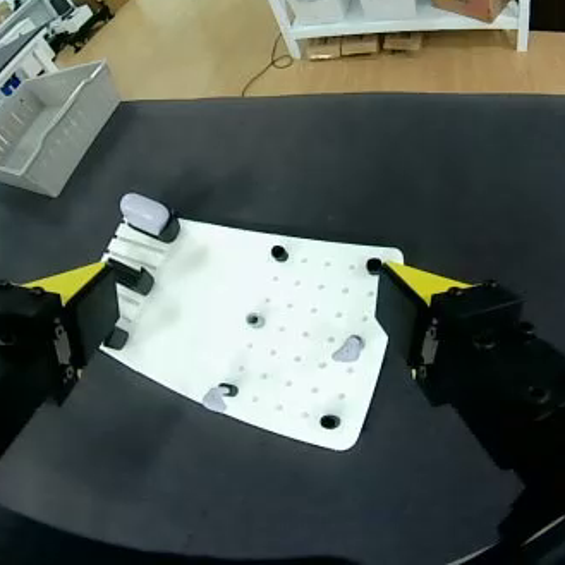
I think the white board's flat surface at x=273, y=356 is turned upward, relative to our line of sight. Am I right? Yes.
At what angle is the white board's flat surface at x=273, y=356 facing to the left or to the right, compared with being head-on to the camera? Left by 19 degrees.
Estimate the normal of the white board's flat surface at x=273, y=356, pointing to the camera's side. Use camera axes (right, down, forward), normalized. x=-0.31, y=-0.34, z=-0.89
